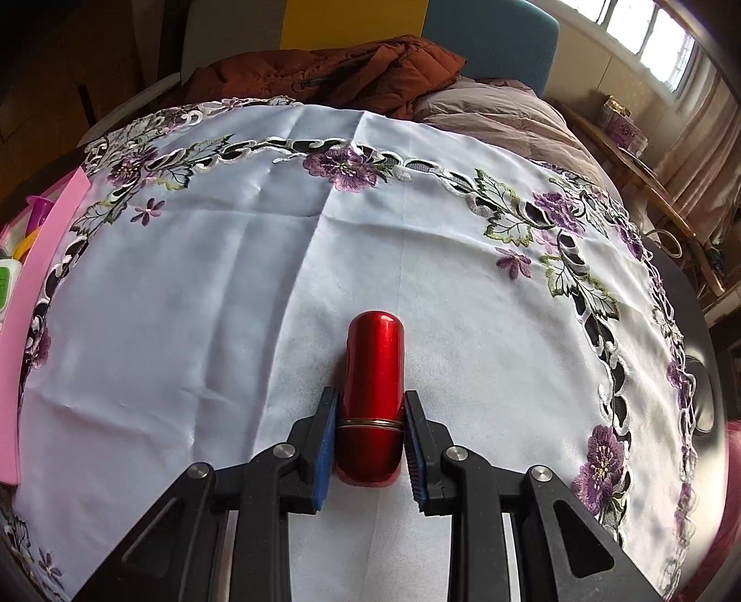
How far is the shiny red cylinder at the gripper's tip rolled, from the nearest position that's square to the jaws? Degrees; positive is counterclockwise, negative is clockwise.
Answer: -7
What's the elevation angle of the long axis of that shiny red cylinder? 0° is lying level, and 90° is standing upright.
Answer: 2°.
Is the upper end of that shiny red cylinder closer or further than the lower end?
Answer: Further.
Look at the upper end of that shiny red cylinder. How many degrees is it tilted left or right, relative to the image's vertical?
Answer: 6° right.
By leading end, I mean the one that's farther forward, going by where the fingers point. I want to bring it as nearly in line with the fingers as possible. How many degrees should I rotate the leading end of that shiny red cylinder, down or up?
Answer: Turn it 50° down.
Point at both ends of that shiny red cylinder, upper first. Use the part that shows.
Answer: (380, 311) and (363, 486)
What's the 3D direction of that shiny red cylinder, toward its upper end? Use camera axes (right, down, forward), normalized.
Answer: [0.10, -0.86, 0.50]
